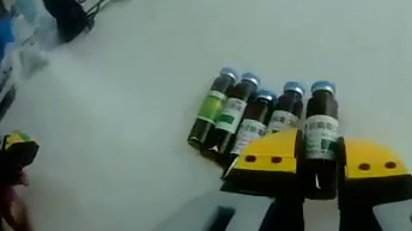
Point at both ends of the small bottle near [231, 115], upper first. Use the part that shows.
[251, 73] and [213, 157]

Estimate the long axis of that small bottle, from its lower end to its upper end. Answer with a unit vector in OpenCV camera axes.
x=0.45, y=-0.82, z=0.35

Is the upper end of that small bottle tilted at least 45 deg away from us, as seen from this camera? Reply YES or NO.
NO

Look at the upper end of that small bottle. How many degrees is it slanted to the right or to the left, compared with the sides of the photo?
25 deg right

